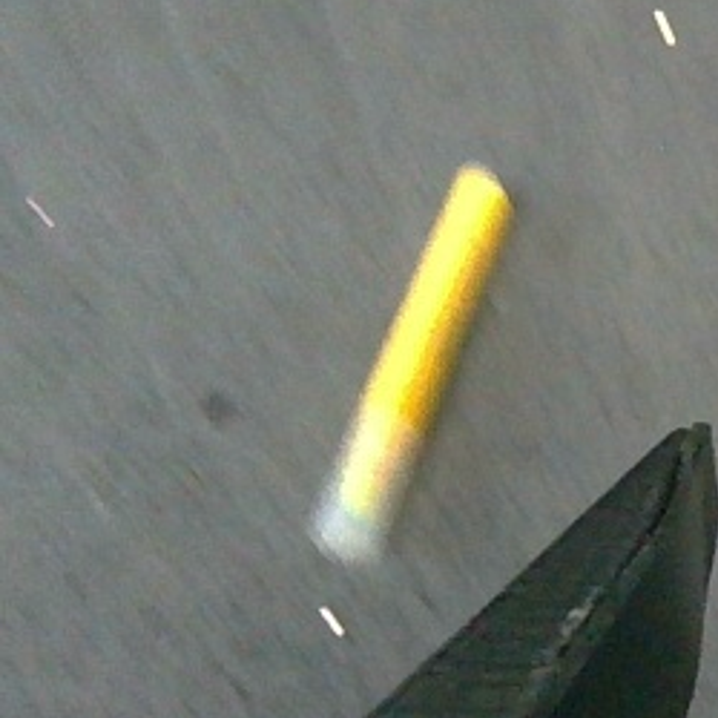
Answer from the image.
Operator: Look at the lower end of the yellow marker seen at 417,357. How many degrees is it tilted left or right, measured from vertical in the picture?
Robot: left by 22°
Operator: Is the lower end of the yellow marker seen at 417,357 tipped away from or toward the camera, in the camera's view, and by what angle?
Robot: toward the camera by 32°
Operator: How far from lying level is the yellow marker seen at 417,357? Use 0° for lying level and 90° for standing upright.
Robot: 10°
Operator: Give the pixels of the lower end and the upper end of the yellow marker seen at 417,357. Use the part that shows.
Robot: 336,557 and 492,172
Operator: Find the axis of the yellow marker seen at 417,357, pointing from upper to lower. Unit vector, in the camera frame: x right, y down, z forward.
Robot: x=-0.31, y=0.80, z=-0.51
